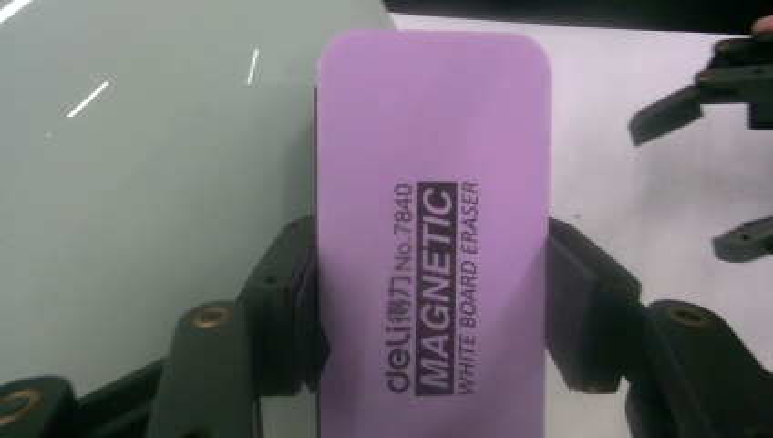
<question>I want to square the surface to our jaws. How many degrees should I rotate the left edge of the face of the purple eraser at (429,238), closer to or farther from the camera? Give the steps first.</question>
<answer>Normal (right, down, forward): [0.02, 0.03, -1.00]
Line between the fingertips: [1.00, 0.00, 0.00]
Result: Turn it farther from the camera by 1°</answer>
